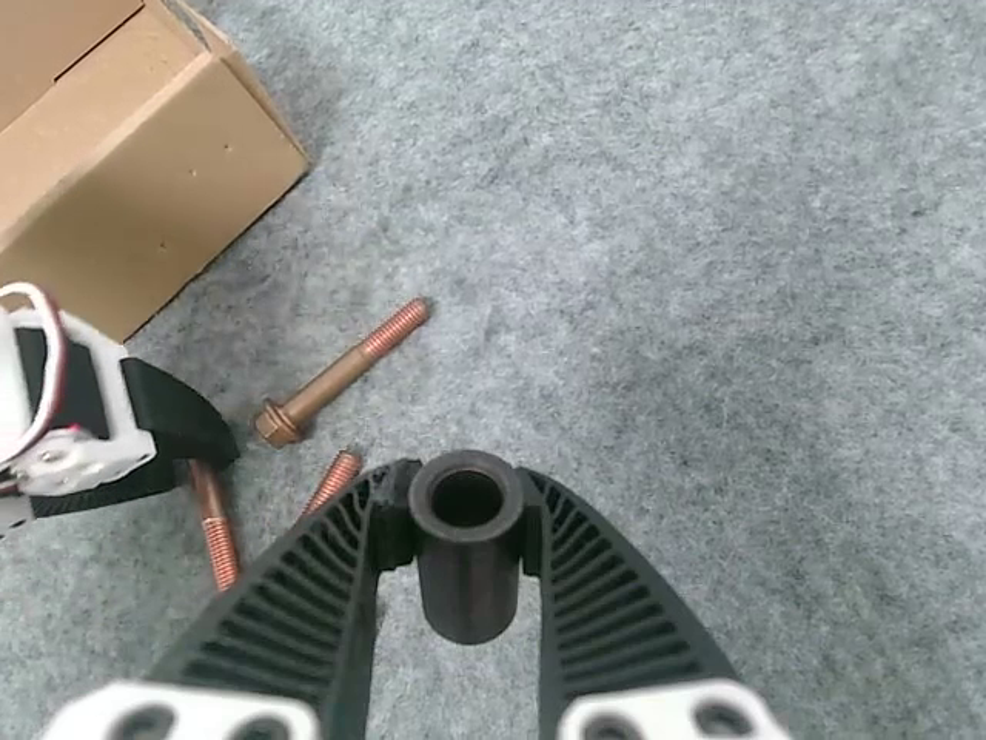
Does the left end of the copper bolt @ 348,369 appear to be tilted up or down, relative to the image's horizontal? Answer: down
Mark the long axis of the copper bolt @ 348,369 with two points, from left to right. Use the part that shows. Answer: 264,438 and 427,303
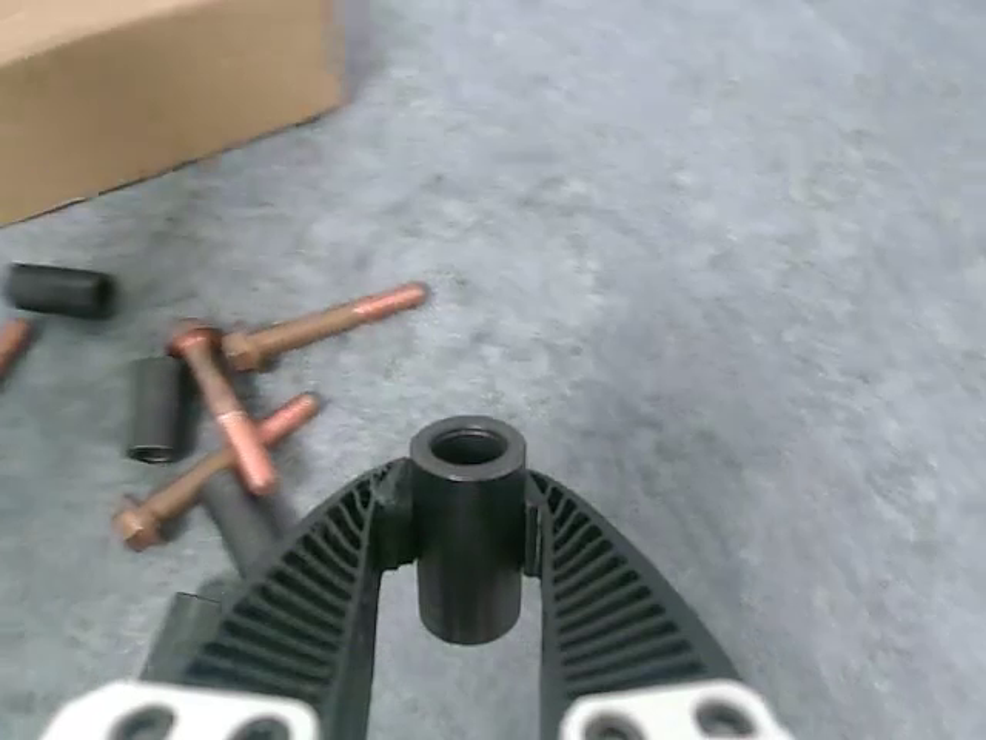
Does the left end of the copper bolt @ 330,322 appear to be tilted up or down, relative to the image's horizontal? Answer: down
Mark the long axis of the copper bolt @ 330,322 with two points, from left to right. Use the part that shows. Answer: 225,357 and 427,289
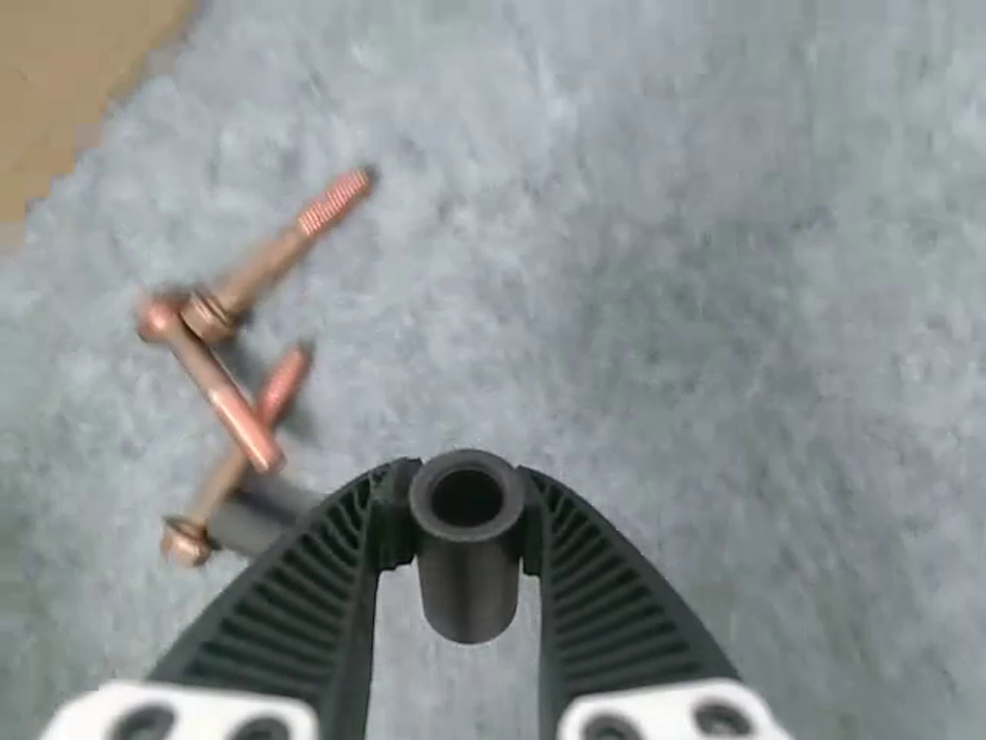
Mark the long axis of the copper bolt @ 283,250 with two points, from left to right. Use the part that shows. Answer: 195,333 and 368,170
